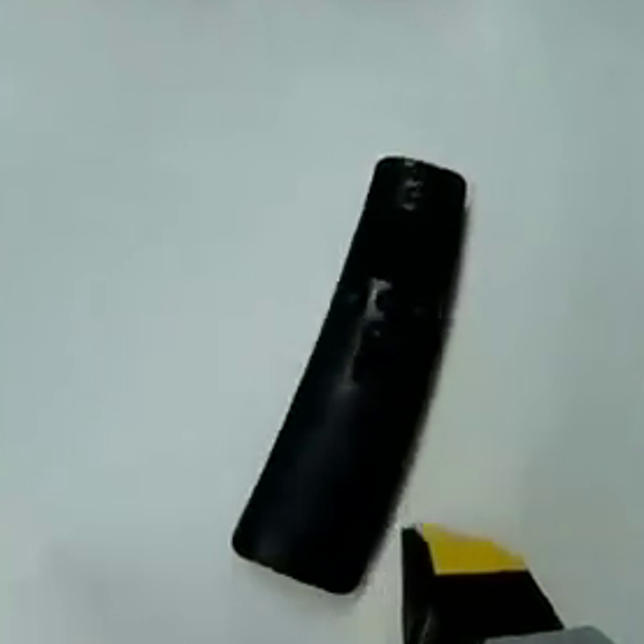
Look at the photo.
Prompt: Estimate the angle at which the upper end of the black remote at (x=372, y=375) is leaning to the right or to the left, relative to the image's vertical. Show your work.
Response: Ends: upper (x=428, y=164); lower (x=288, y=576)
Result: Right by 19 degrees.

